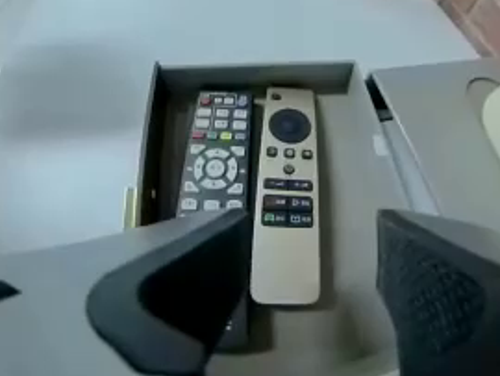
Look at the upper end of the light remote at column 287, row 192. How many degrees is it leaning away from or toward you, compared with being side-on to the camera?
20 deg away from me.
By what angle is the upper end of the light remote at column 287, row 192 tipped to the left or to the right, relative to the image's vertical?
0 deg.
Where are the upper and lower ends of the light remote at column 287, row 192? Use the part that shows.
column 288, row 88 and column 287, row 304
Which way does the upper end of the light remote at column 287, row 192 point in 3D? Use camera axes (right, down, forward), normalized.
[0.07, -0.95, 0.31]
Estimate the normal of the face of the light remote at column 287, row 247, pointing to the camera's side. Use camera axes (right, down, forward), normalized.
[0.01, -0.25, -0.97]
